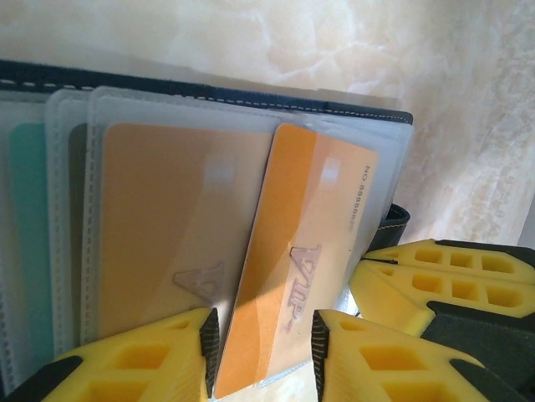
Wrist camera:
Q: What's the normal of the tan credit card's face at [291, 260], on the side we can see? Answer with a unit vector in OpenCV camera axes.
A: (0.66, 0.30, -0.69)
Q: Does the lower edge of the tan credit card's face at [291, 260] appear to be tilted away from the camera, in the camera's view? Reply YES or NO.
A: YES
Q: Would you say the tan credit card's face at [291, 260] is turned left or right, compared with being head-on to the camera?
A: right
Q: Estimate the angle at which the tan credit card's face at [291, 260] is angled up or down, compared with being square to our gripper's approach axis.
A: 2 degrees up
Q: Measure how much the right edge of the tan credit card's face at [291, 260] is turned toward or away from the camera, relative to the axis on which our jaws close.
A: 41 degrees away from the camera
